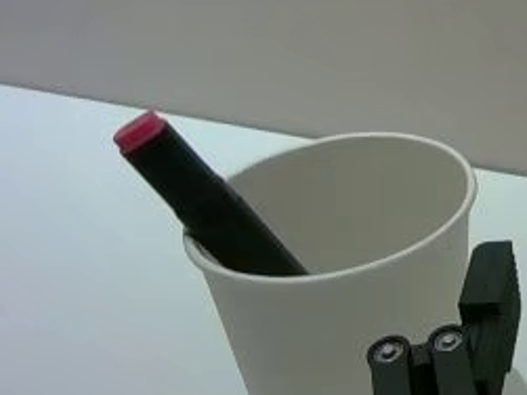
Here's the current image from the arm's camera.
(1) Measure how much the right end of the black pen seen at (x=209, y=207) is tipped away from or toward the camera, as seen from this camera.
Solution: Away from the camera by 15 deg.
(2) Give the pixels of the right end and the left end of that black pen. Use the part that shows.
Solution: (x=290, y=286) and (x=125, y=125)
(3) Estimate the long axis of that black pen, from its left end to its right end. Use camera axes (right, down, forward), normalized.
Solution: x=0.65, y=0.71, z=0.29
